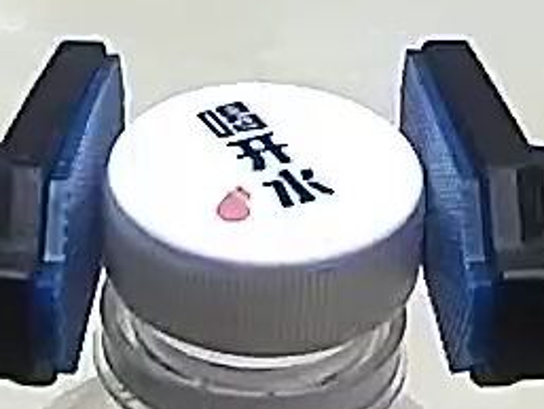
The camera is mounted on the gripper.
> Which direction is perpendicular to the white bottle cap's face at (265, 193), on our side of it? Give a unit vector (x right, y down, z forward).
(0.04, -0.73, -0.68)
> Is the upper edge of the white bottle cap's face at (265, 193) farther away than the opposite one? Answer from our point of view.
yes
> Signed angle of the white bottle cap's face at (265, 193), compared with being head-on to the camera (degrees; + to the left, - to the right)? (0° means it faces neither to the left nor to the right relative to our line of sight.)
-3
